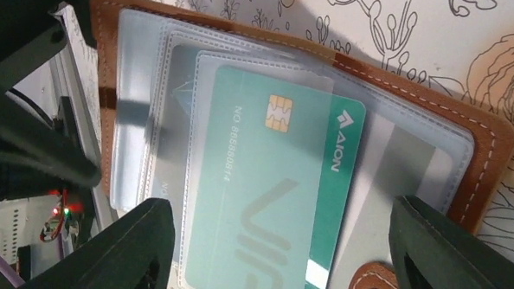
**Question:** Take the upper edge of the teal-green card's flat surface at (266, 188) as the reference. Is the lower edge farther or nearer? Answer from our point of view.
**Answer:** farther

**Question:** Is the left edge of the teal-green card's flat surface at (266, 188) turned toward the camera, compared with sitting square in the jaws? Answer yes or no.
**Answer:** no

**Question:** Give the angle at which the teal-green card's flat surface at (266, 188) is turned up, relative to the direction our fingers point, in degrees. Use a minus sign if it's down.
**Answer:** 21

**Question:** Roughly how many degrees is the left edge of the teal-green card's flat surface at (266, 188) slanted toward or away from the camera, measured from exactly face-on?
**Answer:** away by 29 degrees

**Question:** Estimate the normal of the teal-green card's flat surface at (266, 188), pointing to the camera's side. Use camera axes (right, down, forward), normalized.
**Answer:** [-0.48, 0.22, -0.85]

